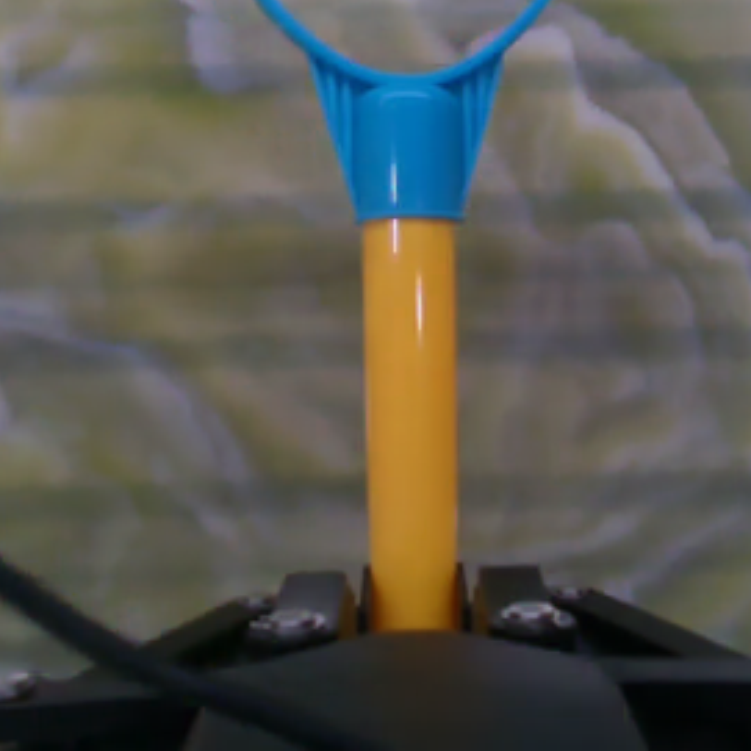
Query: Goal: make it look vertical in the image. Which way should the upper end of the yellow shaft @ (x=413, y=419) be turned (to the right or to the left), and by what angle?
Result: 0 degrees.
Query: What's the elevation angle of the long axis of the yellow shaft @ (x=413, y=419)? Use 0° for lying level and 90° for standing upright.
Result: 6 degrees.
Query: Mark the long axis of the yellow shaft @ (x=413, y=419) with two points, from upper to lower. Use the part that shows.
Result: (x=413, y=220) and (x=414, y=629)
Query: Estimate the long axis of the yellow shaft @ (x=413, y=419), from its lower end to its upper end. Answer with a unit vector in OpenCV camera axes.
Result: x=0.00, y=-1.00, z=0.02
